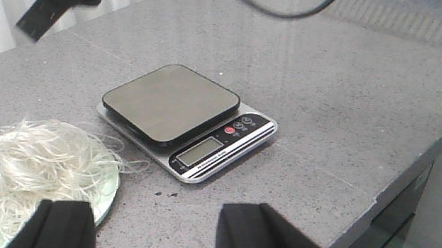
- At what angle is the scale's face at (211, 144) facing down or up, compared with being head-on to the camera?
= 46° up
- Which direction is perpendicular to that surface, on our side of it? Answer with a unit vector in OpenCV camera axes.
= x=0.07, y=-0.75, z=-0.66
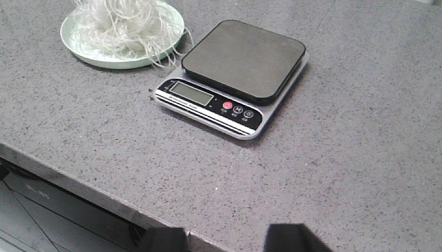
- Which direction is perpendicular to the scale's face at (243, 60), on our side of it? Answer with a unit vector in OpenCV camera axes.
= x=0.04, y=-0.68, z=-0.73
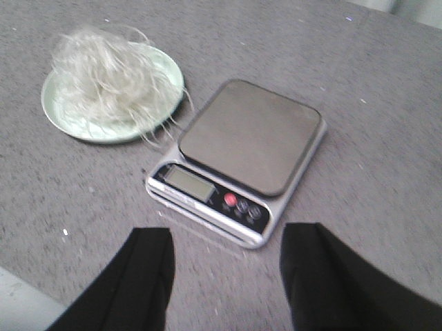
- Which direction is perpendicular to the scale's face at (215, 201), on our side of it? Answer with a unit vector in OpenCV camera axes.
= x=-0.03, y=-0.45, z=-0.89
